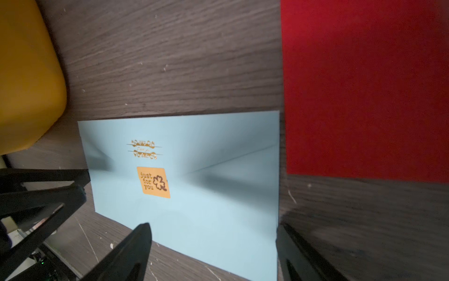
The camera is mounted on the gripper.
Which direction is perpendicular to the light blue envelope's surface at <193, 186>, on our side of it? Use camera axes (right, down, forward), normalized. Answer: [-0.42, 0.22, -0.88]
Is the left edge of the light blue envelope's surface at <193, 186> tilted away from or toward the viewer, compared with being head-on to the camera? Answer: away
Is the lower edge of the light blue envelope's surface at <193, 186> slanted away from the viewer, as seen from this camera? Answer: yes
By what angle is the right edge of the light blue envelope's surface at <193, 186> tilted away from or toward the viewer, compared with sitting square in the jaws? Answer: 27 deg toward
